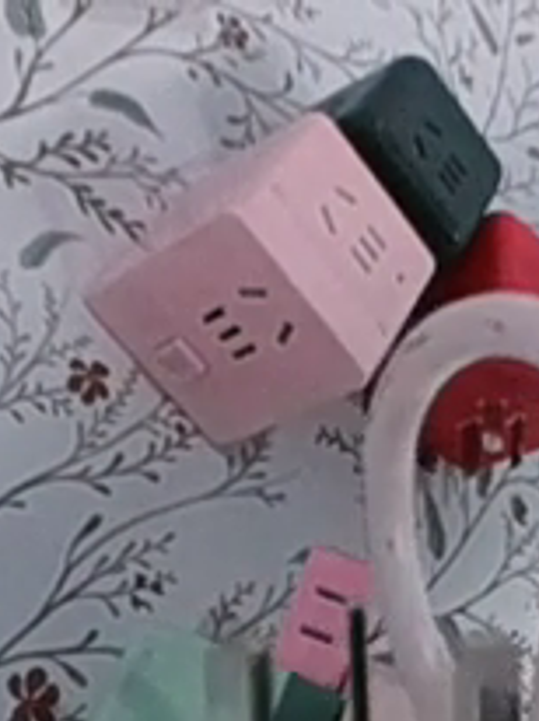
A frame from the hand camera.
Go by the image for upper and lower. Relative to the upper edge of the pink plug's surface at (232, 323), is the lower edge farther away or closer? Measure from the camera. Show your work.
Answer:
Normal (right, down, forward): (-0.37, 0.57, -0.73)
Result: Farther away.
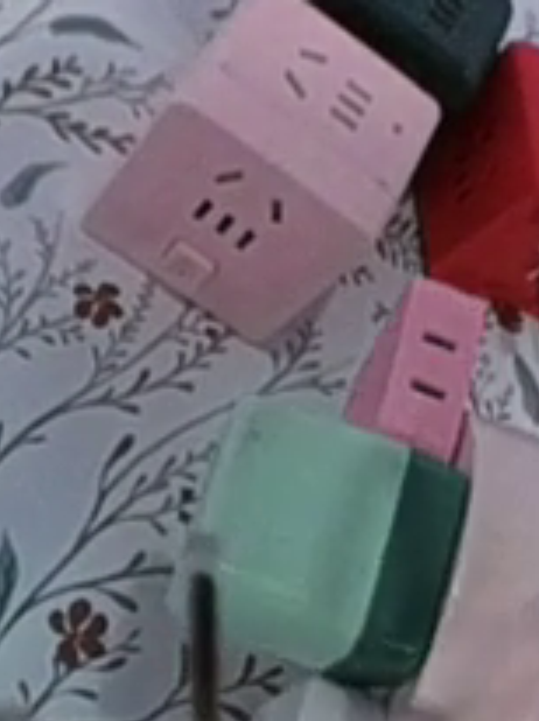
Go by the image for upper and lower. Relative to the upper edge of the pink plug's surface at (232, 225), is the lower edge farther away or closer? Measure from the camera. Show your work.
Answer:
Normal (right, down, forward): (-0.32, 0.70, -0.64)
Result: Farther away.
